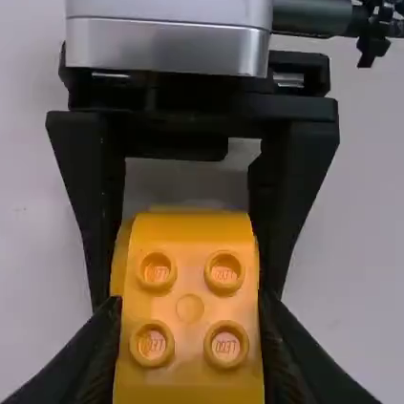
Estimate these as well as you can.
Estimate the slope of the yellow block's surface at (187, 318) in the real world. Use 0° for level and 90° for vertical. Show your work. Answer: Normal (right, down, forward): (0.02, -0.45, -0.89)
Up: (0.04, -0.55, -0.84)
Result: 7 degrees.
